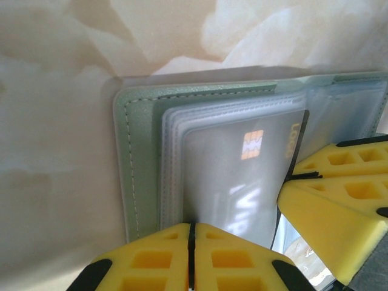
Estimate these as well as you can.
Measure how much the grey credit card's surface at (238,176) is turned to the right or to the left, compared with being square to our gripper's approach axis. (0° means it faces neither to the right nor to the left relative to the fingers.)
Right by 31 deg
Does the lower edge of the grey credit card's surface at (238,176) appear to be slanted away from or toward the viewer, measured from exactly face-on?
Away
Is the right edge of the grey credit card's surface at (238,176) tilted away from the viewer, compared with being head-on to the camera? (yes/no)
Yes
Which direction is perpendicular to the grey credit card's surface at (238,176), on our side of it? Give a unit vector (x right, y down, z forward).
[0.52, 0.36, -0.77]
